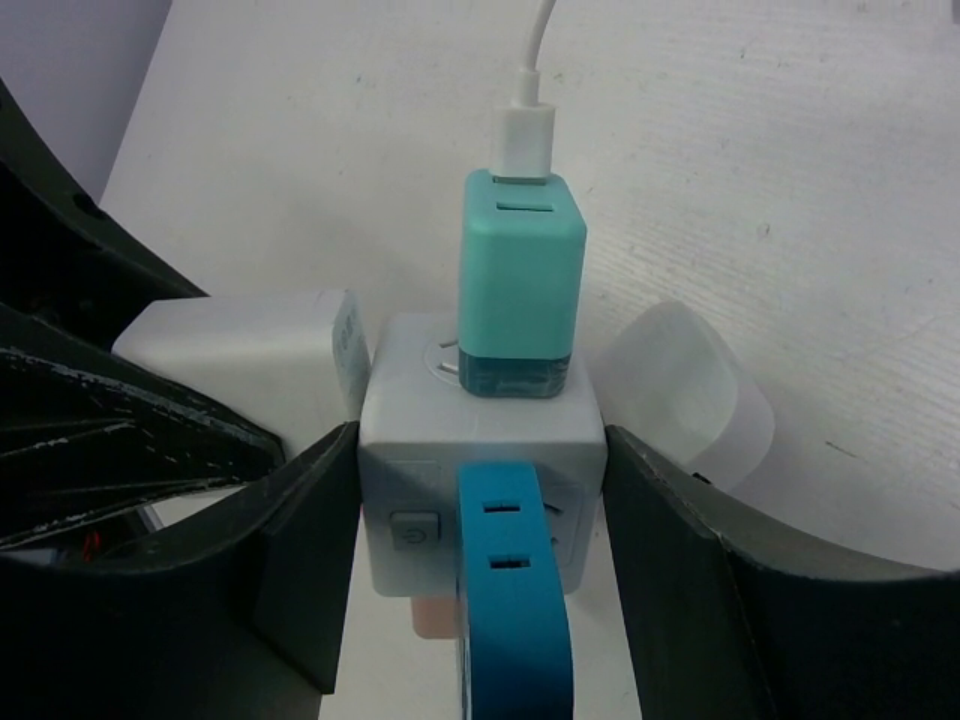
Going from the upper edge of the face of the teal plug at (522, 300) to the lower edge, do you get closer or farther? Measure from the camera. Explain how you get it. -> Normal (right, down, forward): x=-0.07, y=0.50, z=-0.86
Result: Farther
